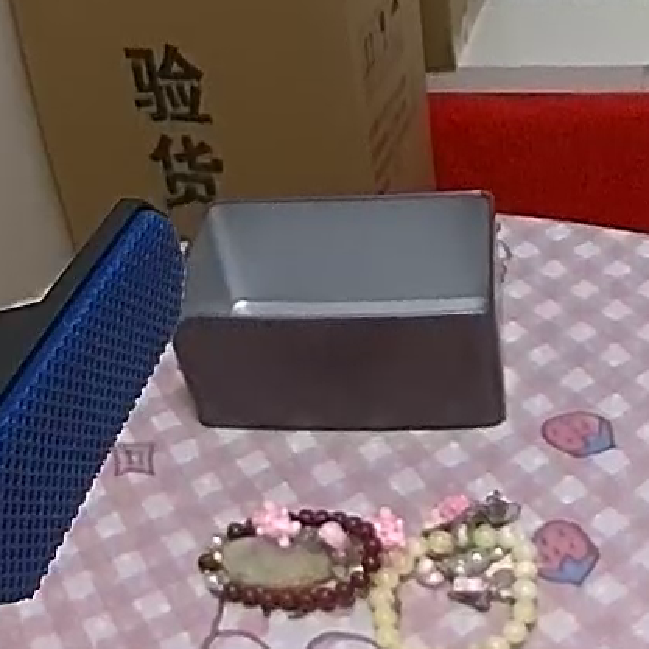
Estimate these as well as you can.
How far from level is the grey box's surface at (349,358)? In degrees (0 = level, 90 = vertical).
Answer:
89°.
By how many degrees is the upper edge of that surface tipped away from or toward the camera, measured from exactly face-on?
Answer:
42° toward.
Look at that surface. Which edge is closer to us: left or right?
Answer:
Right.
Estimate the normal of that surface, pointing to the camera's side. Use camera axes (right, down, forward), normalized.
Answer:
x=-0.14, y=0.64, z=-0.75
